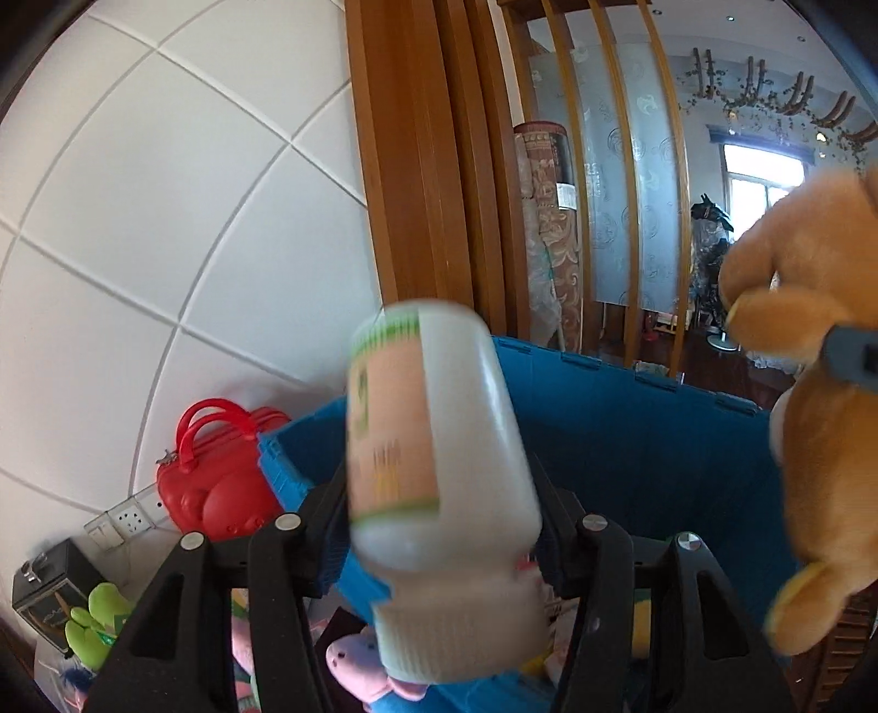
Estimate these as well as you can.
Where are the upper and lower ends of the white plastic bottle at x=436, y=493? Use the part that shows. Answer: x=399, y=303 and x=478, y=677
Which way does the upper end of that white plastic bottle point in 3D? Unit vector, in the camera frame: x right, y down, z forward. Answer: (-0.20, -0.79, 0.58)
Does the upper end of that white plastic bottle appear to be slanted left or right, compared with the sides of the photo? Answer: Left
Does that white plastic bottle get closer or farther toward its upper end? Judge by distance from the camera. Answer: Farther
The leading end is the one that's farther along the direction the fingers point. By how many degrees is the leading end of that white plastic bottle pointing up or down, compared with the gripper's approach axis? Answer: 41° up
